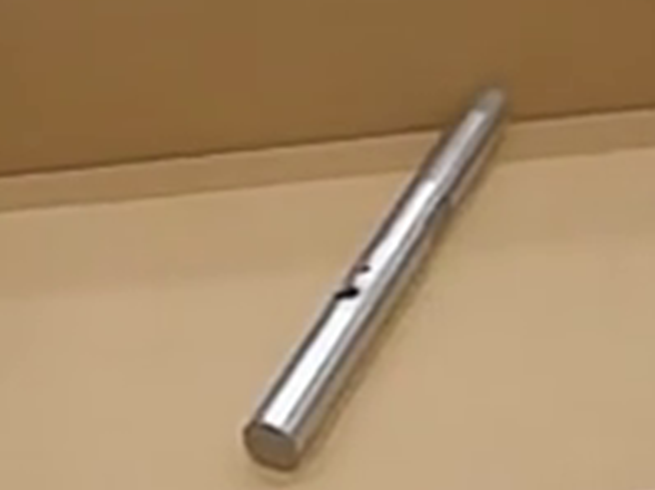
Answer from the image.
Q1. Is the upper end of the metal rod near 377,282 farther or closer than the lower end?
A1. Farther

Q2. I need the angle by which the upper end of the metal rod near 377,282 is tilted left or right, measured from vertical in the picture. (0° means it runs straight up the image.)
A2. Right by 33°

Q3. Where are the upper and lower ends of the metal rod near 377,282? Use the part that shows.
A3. 501,90 and 259,464

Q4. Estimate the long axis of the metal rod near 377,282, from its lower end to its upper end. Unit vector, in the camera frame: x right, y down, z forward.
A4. x=0.37, y=-0.55, z=0.75

